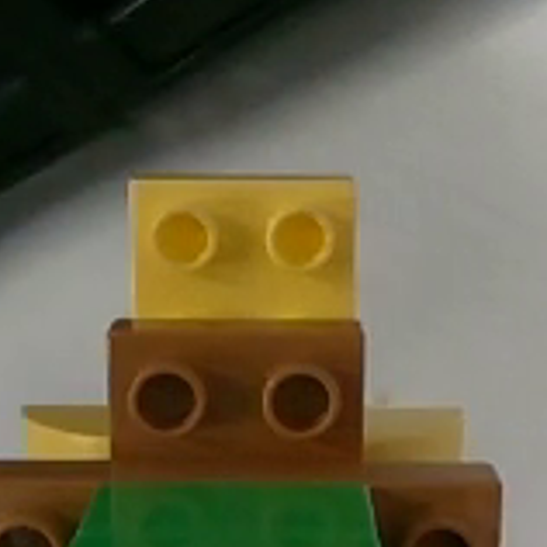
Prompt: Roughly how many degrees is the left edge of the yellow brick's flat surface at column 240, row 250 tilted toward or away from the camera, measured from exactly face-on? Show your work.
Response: Normal (right, down, forward): x=-0.10, y=-0.22, z=-0.97
Result: 7 degrees away

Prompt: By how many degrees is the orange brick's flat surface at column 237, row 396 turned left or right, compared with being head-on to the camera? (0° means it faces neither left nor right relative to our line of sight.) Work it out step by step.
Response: Normal (right, down, forward): x=-0.01, y=-0.01, z=-1.00
Result: 2 degrees left

